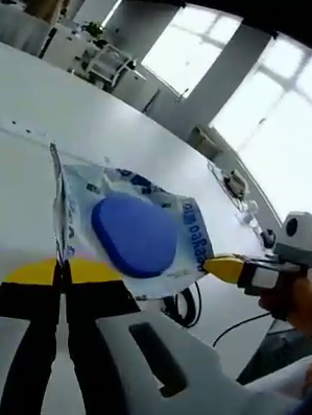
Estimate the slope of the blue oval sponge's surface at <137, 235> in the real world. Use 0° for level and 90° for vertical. 8 degrees
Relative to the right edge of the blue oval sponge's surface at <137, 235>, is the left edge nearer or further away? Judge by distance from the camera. nearer
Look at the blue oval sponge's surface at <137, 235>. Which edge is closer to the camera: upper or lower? lower
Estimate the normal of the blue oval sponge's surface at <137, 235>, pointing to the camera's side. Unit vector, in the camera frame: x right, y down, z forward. (0.71, -0.47, -0.52)
